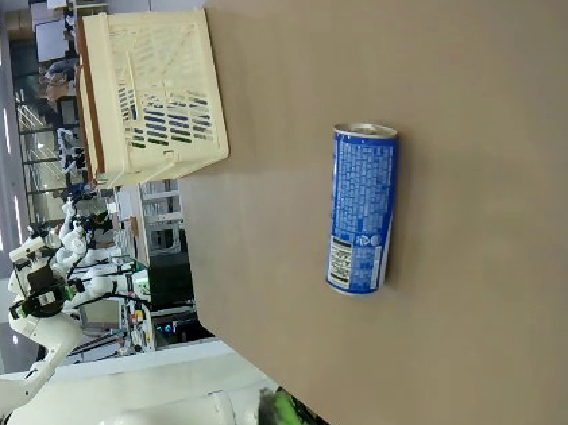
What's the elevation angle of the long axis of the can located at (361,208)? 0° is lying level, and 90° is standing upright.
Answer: 0 deg
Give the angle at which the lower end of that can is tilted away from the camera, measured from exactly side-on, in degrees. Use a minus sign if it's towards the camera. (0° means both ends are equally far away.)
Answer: 17
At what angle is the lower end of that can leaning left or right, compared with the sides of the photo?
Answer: left by 3 deg
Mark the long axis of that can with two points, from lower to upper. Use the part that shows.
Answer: (354,294) and (363,123)
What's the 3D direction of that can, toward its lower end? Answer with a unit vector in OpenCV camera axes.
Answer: (0.00, 0.95, 0.30)
